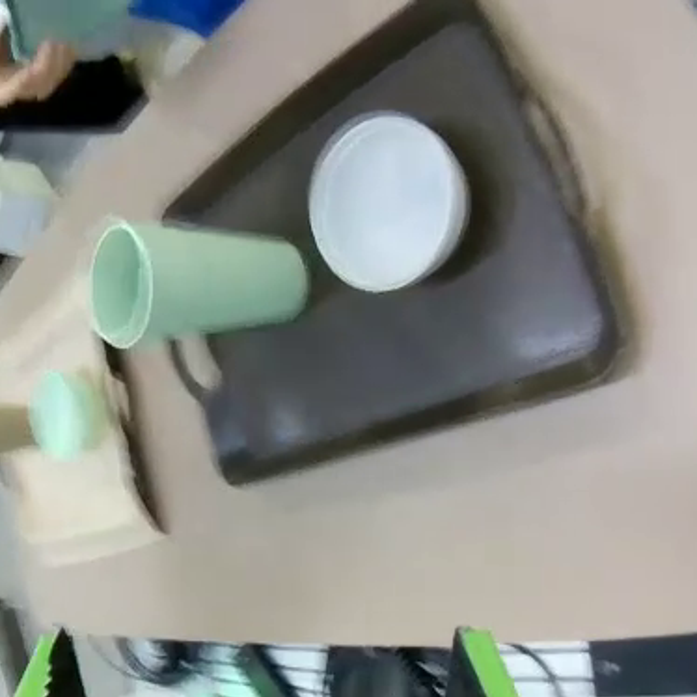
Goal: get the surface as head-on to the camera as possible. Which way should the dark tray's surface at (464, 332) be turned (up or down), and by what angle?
turn it 2° up
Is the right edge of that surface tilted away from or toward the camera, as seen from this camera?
toward
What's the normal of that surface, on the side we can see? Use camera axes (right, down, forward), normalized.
x=-0.65, y=0.05, z=-0.76
